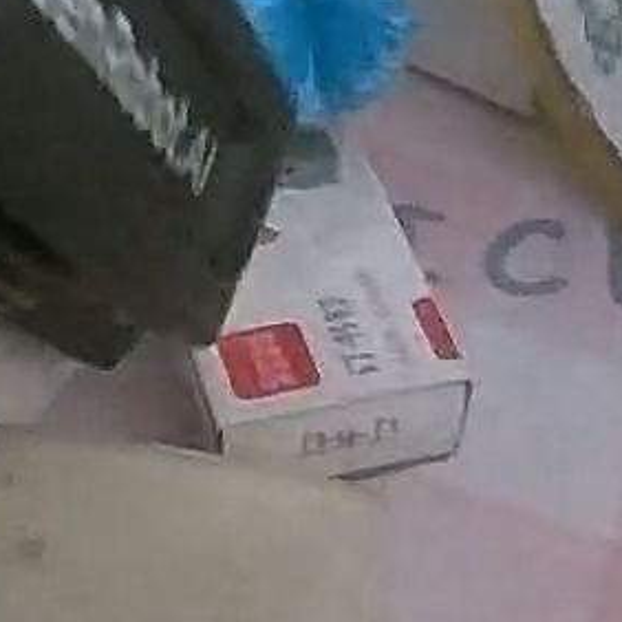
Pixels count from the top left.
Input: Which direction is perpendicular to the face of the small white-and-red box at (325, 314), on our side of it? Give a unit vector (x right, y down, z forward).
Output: x=0.09, y=-0.65, z=-0.76
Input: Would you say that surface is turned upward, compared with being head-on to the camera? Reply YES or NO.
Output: YES
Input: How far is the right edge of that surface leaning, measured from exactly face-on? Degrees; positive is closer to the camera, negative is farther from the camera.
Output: -7
